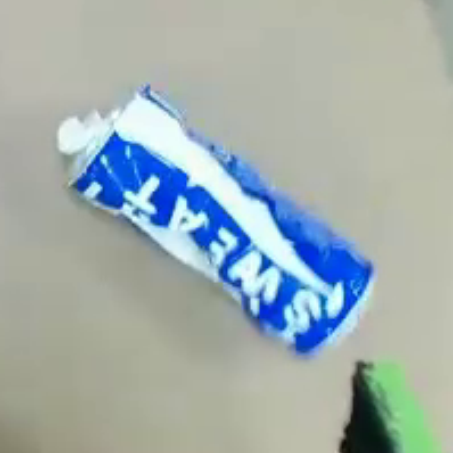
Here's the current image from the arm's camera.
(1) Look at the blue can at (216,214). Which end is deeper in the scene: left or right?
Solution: The right end
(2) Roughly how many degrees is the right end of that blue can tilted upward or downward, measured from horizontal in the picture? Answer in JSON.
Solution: {"direction": "down", "degrees": 38}
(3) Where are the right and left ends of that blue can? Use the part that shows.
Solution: (358,324) and (75,106)
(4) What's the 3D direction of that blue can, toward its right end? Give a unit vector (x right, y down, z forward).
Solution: [0.76, 0.59, 0.27]
